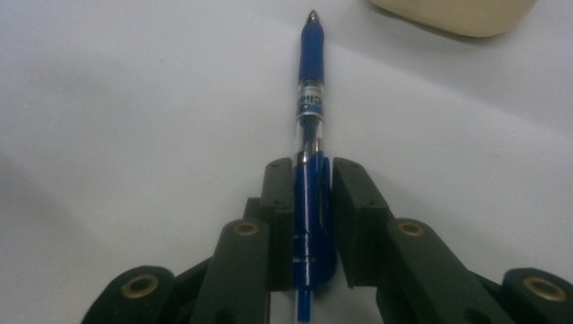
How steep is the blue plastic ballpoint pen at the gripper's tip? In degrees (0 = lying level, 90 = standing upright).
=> 2 degrees.
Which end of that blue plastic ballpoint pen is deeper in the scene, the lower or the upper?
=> The upper end.
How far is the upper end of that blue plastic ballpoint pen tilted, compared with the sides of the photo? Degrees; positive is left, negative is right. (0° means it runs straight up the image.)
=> 1
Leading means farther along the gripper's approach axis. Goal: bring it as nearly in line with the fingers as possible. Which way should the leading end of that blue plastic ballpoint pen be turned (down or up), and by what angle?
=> Turn it down by 45 degrees.
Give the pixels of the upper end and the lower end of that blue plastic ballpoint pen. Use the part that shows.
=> (309, 11) and (314, 322)
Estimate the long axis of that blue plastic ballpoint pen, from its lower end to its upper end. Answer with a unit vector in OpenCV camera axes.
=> x=0.03, y=-0.89, z=0.45
